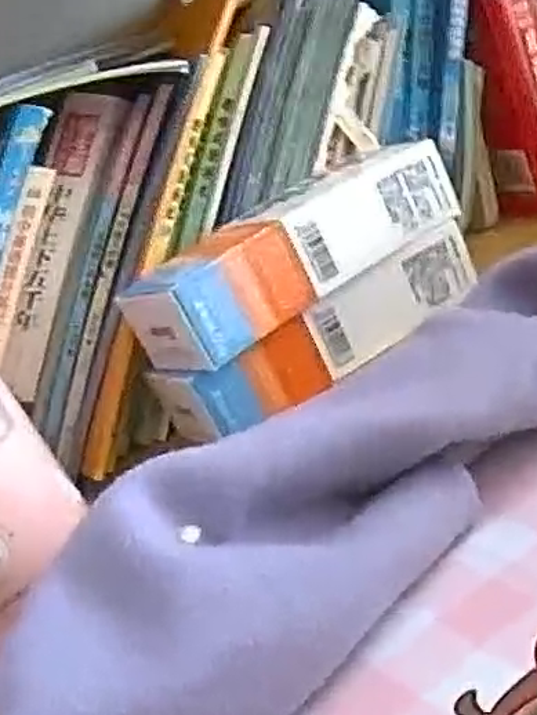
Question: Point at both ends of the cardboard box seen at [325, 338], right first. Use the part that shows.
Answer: [473, 248] and [182, 437]

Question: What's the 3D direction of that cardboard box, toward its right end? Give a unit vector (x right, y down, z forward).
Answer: [0.77, -0.53, 0.35]

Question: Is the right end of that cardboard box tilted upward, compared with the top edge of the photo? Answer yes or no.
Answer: Yes

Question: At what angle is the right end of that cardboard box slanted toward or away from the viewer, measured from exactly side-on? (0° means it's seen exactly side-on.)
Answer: 24° away

